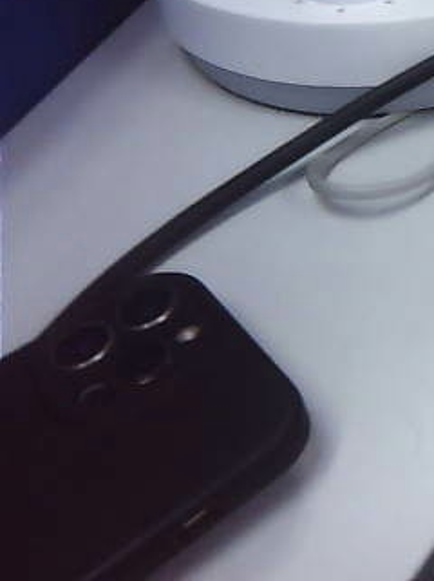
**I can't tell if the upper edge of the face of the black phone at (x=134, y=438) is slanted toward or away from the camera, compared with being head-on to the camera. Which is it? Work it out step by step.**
Normal (right, down, forward): (-0.20, -0.71, -0.68)
Result: away from the camera

